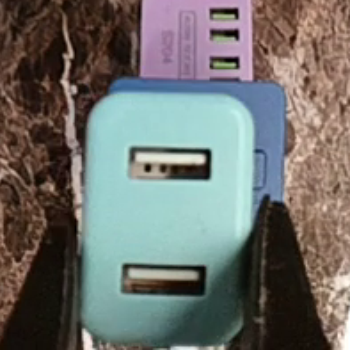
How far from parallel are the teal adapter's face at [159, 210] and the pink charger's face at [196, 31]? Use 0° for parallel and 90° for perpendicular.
3°

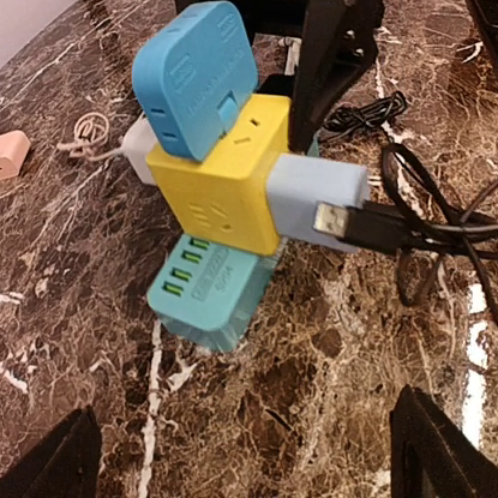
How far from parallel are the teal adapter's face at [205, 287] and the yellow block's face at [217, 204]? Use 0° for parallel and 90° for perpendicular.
81°

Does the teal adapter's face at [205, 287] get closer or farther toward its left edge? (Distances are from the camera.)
farther

